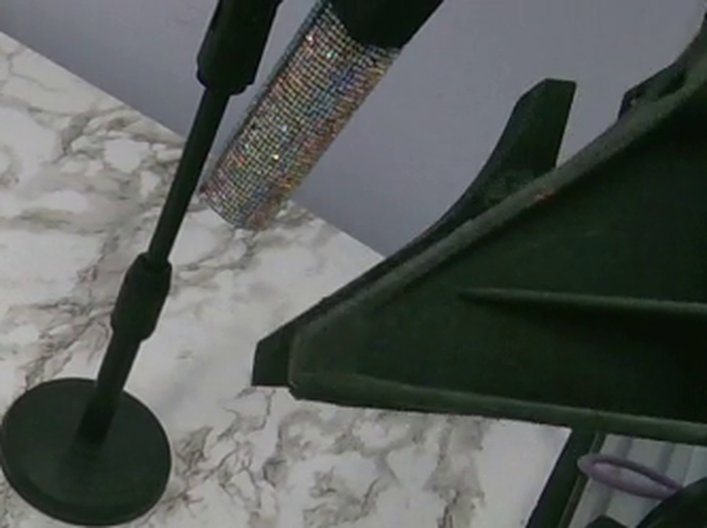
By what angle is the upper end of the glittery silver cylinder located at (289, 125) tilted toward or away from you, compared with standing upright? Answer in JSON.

{"direction": "away", "degrees": 2}

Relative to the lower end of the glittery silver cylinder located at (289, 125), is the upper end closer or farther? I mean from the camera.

Closer.

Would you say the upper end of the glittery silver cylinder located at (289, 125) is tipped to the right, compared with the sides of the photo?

Yes.

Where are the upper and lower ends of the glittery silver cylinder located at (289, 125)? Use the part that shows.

(362, 21) and (225, 217)

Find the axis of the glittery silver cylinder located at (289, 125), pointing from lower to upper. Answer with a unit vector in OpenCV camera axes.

[0.59, -0.67, -0.45]

